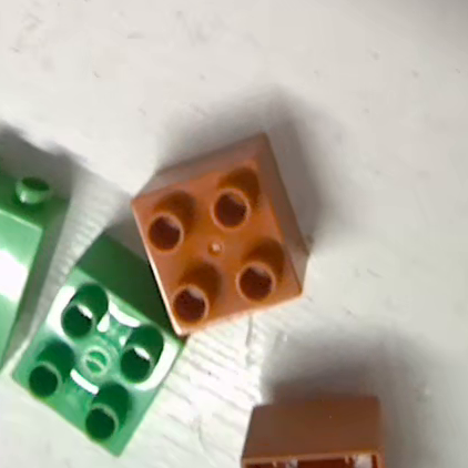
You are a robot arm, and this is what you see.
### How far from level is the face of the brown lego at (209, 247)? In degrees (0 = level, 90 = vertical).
1 deg

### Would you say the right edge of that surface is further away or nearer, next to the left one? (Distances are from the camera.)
nearer

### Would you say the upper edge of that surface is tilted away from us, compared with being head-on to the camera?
no

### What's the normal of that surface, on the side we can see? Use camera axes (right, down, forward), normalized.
(-0.15, 0.37, -0.92)

